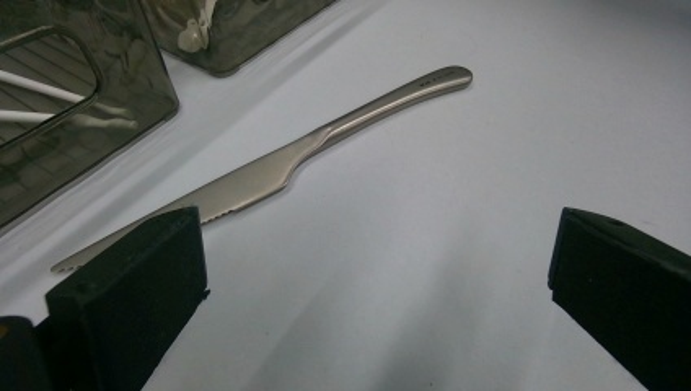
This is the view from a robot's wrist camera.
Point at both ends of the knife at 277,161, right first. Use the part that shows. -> 468,66 and 54,273
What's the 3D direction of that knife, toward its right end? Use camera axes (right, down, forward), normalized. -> x=0.79, y=-0.47, z=0.39
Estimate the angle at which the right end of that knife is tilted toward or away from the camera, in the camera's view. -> 23 degrees away
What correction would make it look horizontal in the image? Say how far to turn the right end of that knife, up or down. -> turn it 27 degrees down
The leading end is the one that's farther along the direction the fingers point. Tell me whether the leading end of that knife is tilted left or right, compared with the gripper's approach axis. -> right
